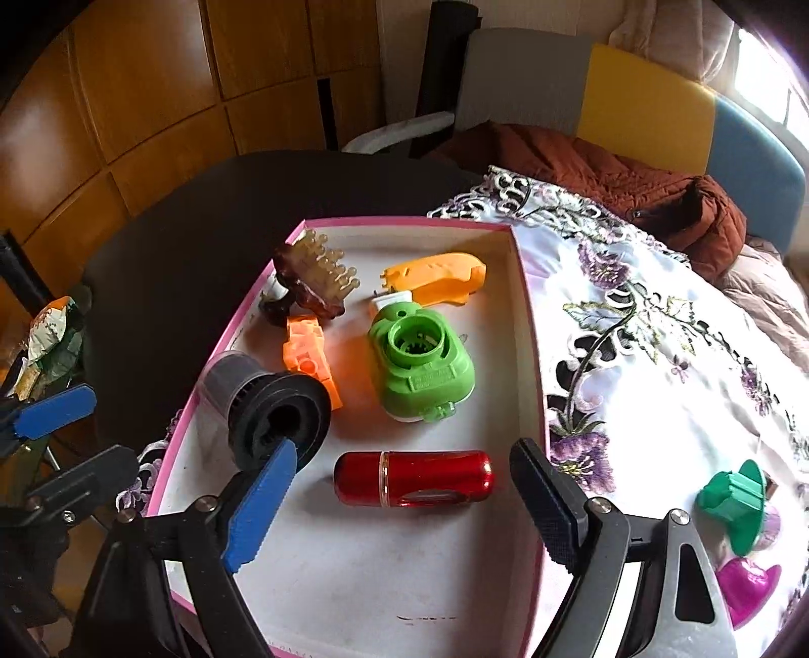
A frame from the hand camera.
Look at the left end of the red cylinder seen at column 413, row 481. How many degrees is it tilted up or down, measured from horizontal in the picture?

2 degrees down

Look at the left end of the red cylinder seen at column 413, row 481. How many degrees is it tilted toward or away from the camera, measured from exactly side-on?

1 degree away

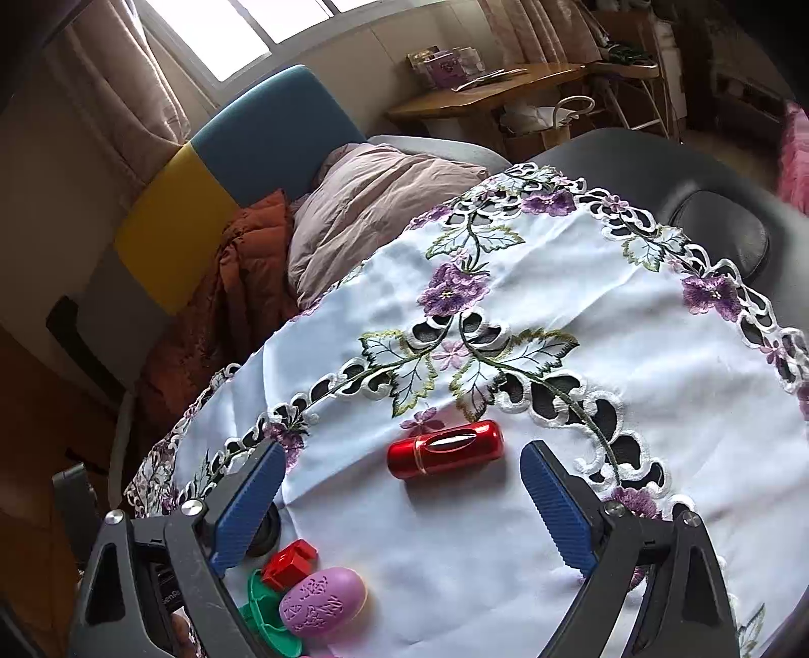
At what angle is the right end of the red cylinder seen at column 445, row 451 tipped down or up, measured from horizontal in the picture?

16 degrees up

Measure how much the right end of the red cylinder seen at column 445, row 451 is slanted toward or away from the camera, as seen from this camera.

14 degrees toward

